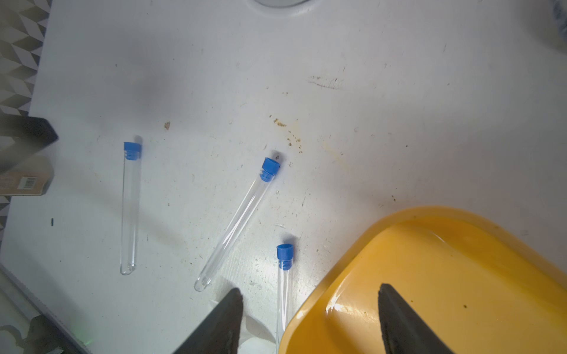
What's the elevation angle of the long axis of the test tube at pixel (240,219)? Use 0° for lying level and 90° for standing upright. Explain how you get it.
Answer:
Ends: upper (275,160); lower (198,291)
Axis, lower to upper (right, down, forward): [0.54, -0.82, -0.18]
Up: [-0.37, -0.08, -0.92]
Result: 2 degrees
